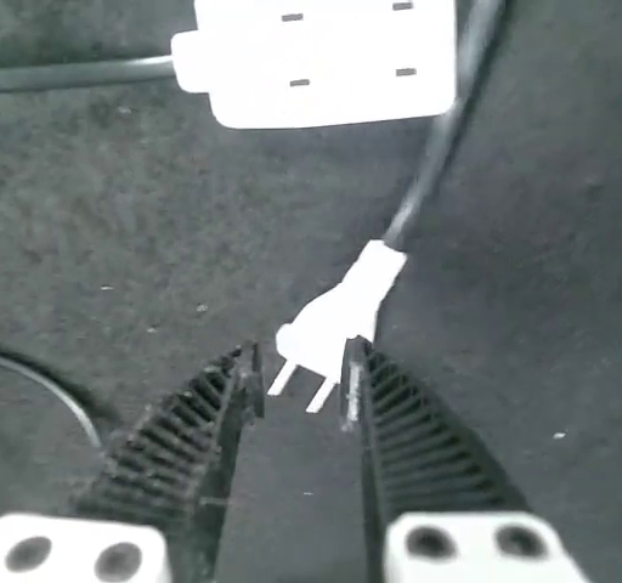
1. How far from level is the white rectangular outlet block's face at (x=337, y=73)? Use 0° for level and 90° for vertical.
4°
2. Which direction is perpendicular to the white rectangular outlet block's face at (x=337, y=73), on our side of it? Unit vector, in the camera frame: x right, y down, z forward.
x=-0.01, y=0.48, z=-0.88
